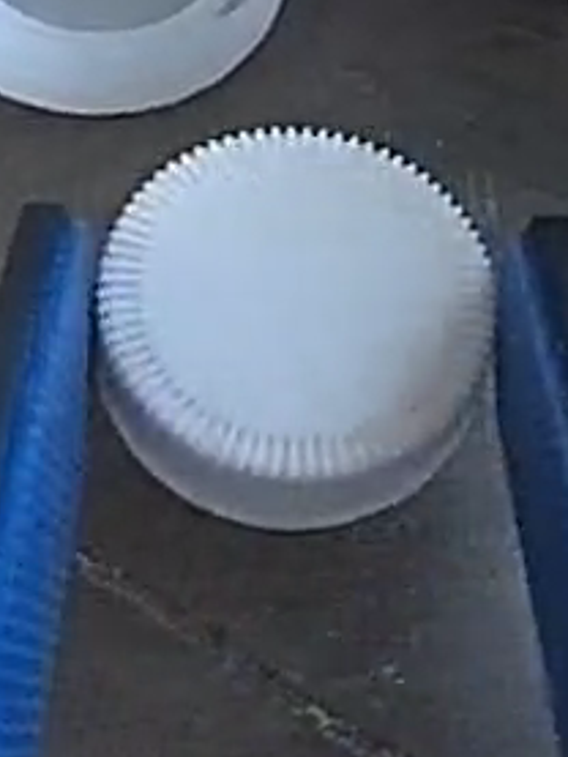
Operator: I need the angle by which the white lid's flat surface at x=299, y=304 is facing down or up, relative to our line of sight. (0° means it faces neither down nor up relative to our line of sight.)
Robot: Up by 26 deg
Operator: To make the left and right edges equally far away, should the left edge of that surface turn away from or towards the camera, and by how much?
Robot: Turn it away from the camera by 8 deg
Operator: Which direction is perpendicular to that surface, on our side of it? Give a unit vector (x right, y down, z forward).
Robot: [0.12, -0.40, -0.91]
